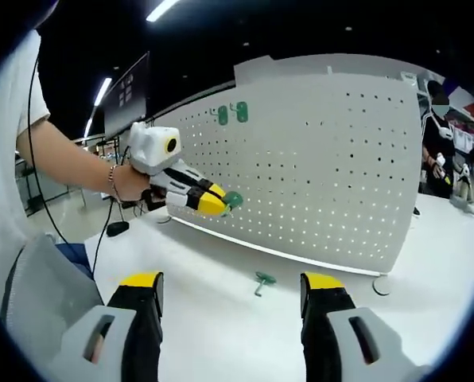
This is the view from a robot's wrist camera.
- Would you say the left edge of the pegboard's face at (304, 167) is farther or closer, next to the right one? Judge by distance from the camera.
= farther
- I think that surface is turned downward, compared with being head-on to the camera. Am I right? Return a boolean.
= true
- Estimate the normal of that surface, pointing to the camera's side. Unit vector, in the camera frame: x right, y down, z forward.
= [-0.57, 0.27, -0.78]
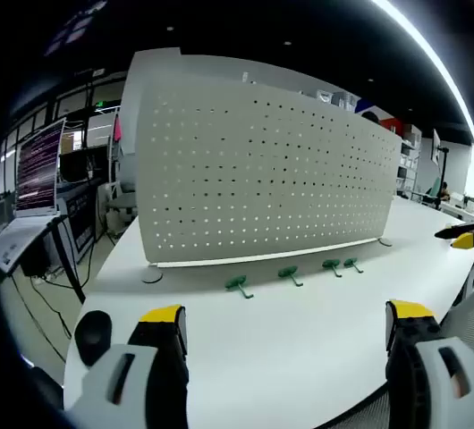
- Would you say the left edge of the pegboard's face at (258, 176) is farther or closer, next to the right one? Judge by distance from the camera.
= closer
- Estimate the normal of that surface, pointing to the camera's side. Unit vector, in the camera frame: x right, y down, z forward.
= [0.20, 0.33, -0.92]
